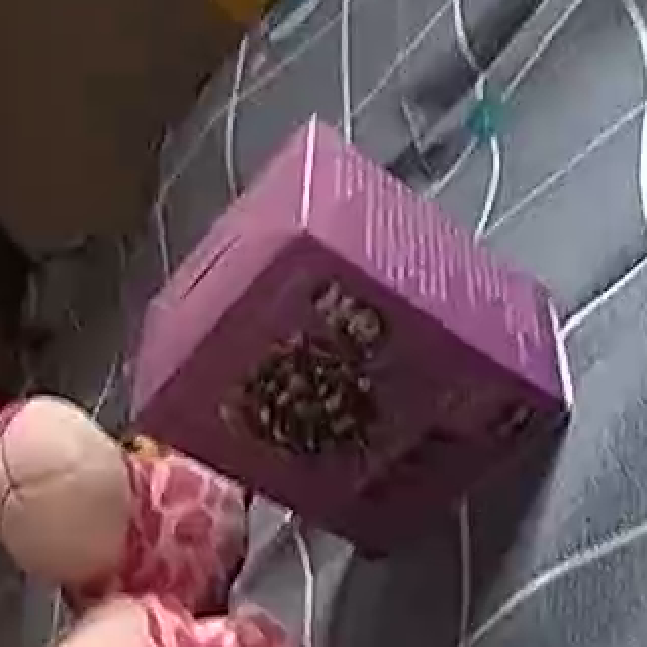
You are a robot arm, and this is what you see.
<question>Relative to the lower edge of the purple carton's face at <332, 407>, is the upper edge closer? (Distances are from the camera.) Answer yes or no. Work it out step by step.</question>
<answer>Normal (right, down, forward): [-0.02, 0.66, -0.75]
Result: Yes</answer>
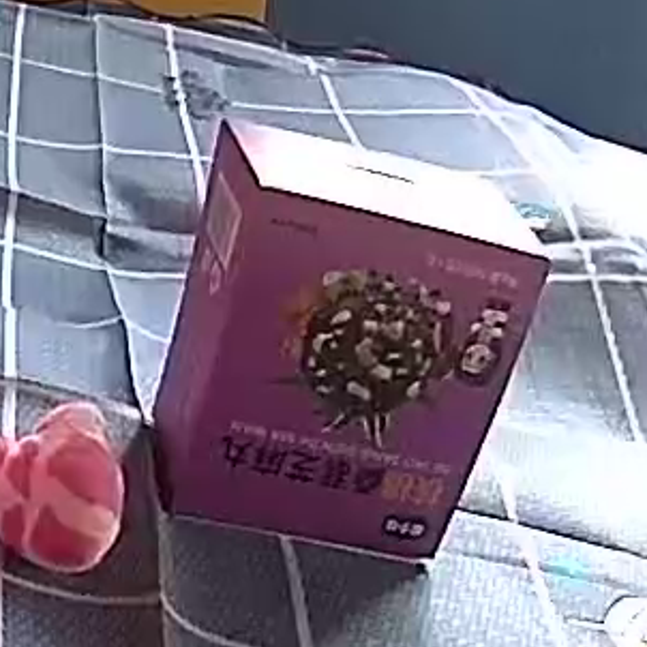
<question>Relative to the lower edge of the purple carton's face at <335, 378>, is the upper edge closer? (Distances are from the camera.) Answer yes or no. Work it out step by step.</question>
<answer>Normal (right, down, forward): [0.21, 0.45, -0.87]
Result: Yes</answer>
